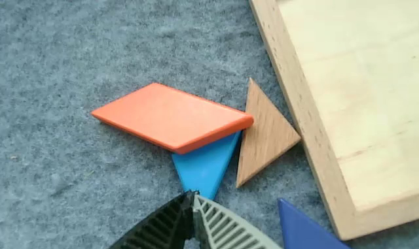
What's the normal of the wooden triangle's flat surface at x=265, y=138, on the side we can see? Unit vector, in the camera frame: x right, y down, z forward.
(-0.19, -0.19, -0.96)
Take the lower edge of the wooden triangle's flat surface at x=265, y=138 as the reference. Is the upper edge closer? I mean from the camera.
No.
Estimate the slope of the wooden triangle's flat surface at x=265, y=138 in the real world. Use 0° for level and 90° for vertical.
1 deg.
